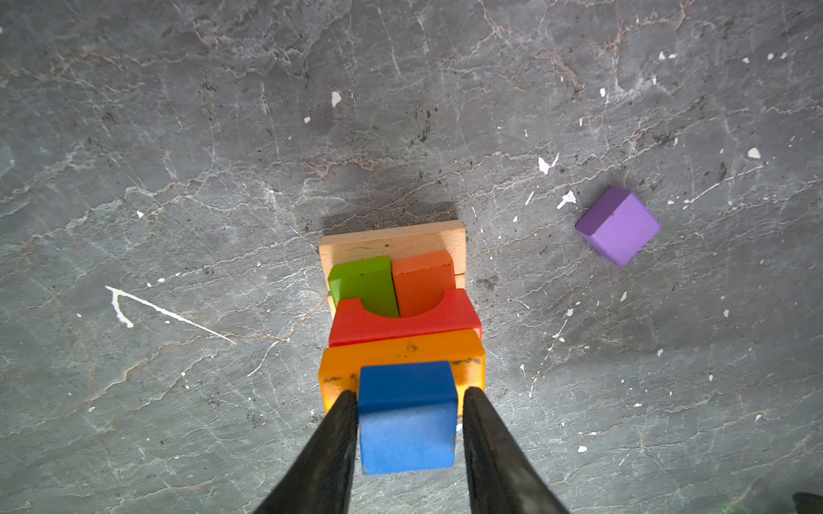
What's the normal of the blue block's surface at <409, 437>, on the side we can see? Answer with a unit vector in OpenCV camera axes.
[0.08, 0.37, -0.92]
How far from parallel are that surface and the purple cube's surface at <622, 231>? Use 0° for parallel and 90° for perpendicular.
1°
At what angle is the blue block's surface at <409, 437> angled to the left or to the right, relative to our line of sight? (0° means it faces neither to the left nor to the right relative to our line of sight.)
7° right
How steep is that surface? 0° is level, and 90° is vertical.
2°
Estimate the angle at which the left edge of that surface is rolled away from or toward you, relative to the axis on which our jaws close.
4° toward
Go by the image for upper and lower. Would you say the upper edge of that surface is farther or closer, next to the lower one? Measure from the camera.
Closer
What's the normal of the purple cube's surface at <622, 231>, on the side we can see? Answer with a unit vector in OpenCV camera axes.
[0.09, 0.39, -0.92]
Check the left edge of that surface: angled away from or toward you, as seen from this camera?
Toward
